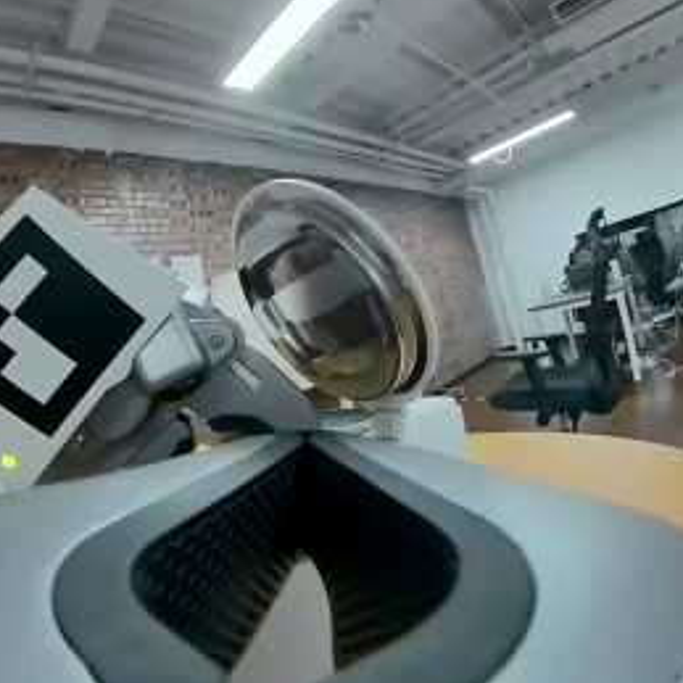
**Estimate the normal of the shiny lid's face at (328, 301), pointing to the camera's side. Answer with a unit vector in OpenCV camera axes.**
(-0.63, 0.52, -0.58)

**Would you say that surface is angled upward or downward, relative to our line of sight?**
downward

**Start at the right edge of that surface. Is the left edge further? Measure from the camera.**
yes

